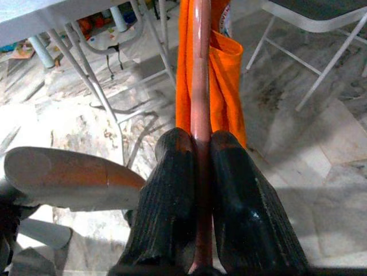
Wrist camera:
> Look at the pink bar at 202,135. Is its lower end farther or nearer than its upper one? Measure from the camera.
nearer
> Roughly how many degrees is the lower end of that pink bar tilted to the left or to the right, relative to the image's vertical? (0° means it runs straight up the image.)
2 degrees to the right
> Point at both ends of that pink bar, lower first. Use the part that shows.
206,272 and 199,0
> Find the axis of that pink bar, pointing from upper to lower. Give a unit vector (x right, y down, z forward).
[-0.01, 0.92, -0.40]
